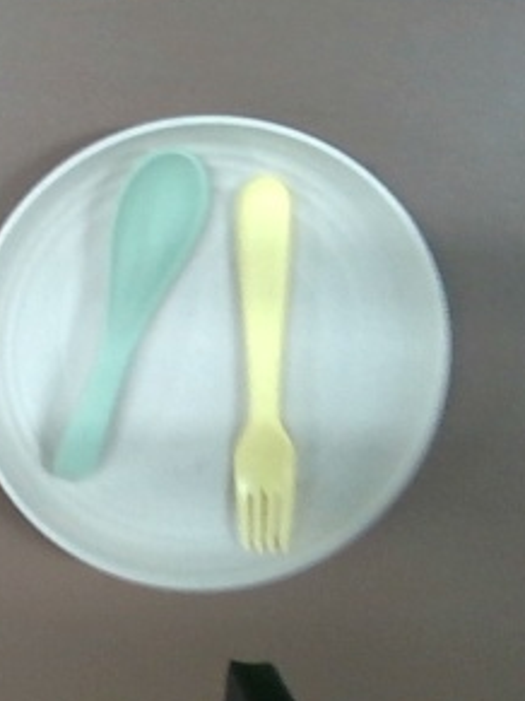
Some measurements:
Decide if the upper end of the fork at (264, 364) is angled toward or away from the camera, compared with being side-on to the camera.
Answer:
toward
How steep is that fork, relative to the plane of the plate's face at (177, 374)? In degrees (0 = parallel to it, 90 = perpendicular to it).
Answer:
1 deg
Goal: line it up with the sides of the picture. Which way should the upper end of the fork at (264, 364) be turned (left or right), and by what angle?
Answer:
turn it 1 deg right
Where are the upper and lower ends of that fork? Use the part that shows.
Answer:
(261, 176) and (266, 552)
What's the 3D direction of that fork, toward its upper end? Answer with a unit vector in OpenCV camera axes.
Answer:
x=-0.01, y=-0.99, z=-0.17
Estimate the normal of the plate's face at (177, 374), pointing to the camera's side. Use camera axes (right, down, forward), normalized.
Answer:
x=0.22, y=0.18, z=-0.96
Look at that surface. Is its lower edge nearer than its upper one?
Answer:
no
